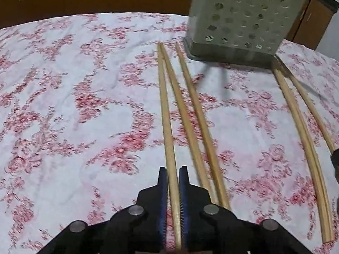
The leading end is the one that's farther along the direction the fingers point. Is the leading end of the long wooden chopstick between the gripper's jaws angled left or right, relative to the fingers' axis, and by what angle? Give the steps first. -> Ends: upper (158, 43); lower (180, 250)
Axis, lower to upper (right, down, forward): (-0.09, -0.78, 0.62)
Fingers: (0.01, -0.27, 0.96)
Result: Left by 7 degrees.
